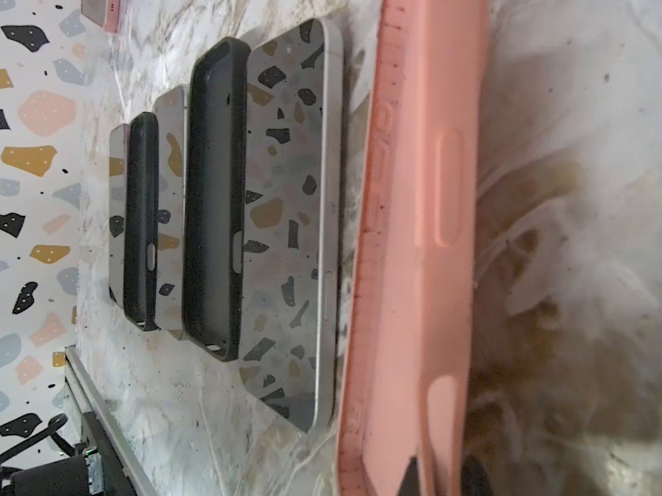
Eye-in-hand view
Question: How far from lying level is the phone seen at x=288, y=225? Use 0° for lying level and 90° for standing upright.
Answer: 1°

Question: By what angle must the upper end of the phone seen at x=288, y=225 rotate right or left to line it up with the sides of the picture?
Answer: 0°

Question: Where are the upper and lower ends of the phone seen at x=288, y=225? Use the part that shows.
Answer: x=288, y=12 and x=289, y=432

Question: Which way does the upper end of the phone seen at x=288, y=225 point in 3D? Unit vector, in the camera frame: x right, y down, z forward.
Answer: (0.00, -1.00, -0.03)

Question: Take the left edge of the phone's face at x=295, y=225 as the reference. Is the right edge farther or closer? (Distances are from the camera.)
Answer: closer

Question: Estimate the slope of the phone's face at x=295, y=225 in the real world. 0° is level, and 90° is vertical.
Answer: 9°

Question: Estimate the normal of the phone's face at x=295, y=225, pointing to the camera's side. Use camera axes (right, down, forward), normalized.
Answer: (-0.75, 0.02, -0.67)

